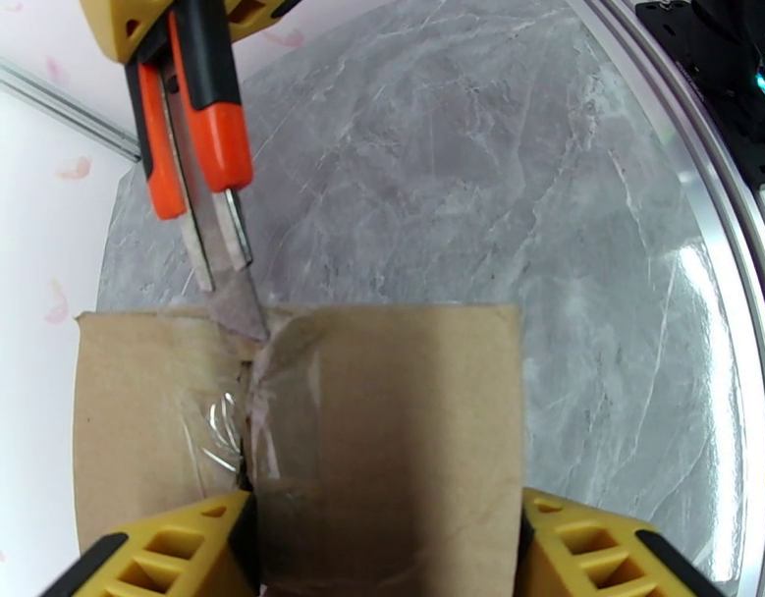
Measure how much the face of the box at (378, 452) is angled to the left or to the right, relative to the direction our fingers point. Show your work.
Normal (right, down, forward): [-0.20, -0.24, -0.95]
Fingers: [0.00, -0.44, 0.90]
Result: 16° left.
